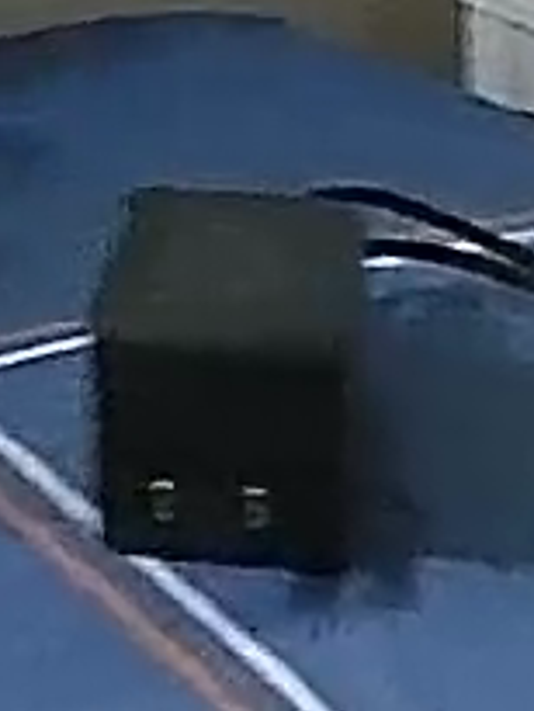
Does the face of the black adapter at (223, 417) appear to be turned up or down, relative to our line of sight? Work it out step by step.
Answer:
Normal (right, down, forward): [-0.06, 0.38, -0.92]
Result: Down
